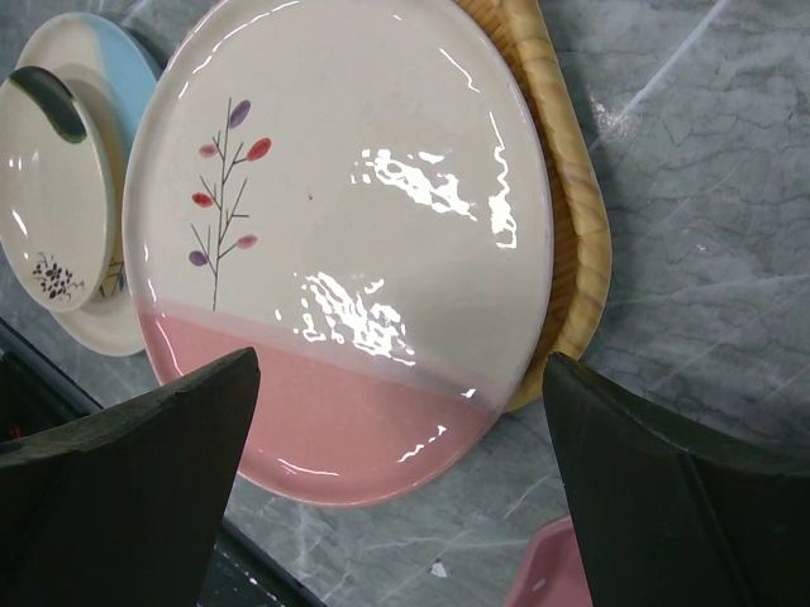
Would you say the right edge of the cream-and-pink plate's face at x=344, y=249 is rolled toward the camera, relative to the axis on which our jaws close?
yep

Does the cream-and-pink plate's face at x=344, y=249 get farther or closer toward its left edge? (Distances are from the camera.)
farther

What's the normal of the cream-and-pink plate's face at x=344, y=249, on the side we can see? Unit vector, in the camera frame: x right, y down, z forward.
[-0.50, 0.10, -0.86]

